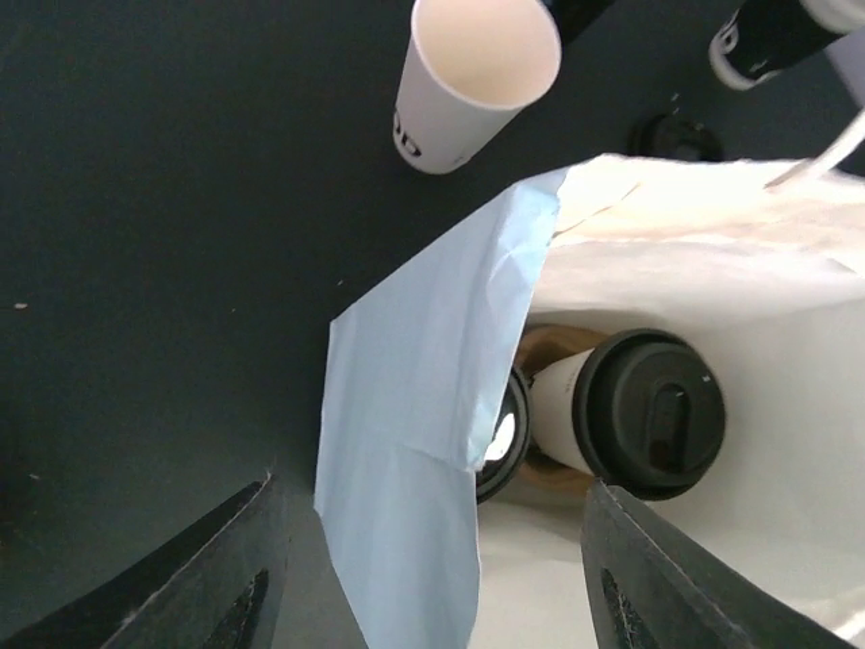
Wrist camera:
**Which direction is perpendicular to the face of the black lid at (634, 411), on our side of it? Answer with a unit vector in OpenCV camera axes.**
(0.21, -0.12, -0.97)

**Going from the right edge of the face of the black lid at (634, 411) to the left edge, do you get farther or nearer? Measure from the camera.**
nearer

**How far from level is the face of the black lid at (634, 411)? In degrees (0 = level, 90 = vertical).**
5 degrees

